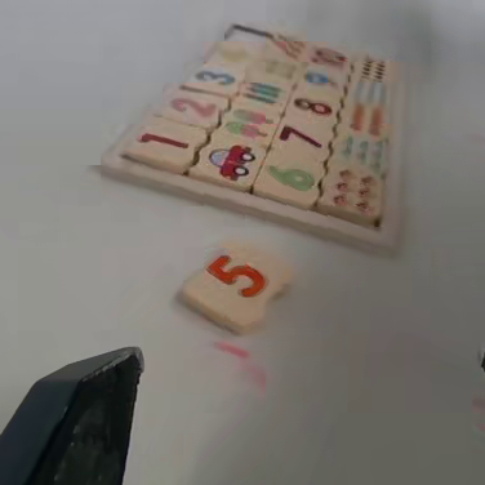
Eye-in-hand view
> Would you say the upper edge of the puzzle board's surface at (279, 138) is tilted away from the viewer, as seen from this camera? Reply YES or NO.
YES
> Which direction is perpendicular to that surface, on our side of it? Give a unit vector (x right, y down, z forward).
[0.17, -0.74, -0.66]
